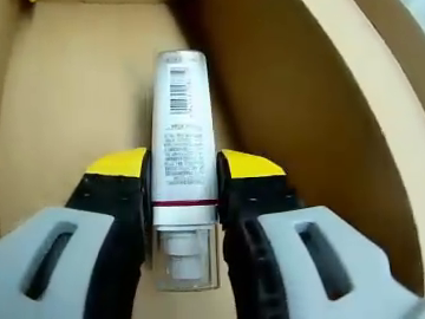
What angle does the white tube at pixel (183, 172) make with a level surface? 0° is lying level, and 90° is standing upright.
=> 3 degrees.
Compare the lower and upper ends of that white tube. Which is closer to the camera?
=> Lower.
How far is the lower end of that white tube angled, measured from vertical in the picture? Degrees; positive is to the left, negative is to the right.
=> 0
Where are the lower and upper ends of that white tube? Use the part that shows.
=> (182, 290) and (181, 51)
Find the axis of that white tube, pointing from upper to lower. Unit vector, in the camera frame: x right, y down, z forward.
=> x=0.06, y=0.98, z=-0.20
